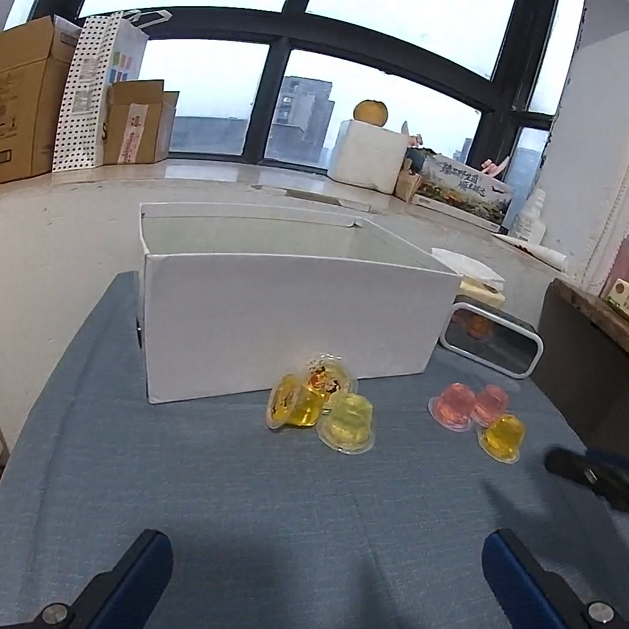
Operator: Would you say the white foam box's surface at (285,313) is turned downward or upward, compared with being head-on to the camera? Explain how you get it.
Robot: Normal (right, down, forward): x=0.42, y=0.47, z=-0.78
Result: Downward
